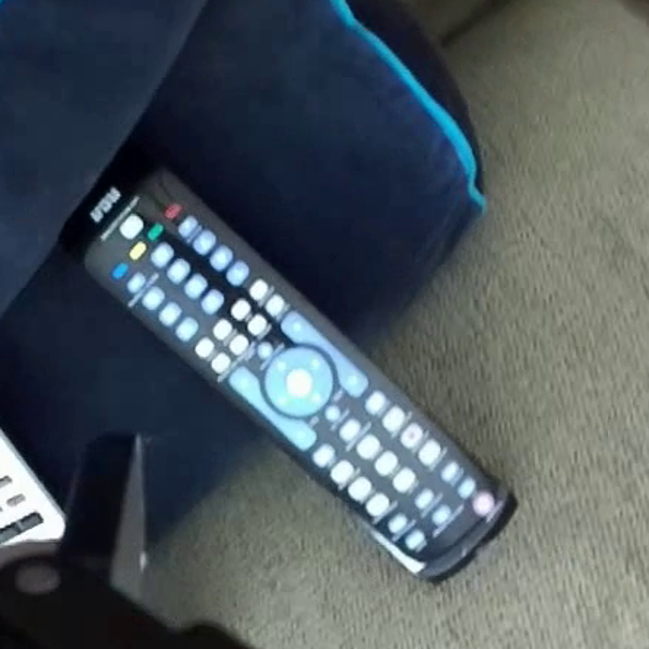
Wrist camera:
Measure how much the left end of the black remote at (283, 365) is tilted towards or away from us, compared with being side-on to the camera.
13 deg towards us
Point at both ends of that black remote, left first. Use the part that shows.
(93, 186) and (479, 550)
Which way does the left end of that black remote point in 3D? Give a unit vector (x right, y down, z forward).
x=-0.70, y=-0.68, z=-0.22
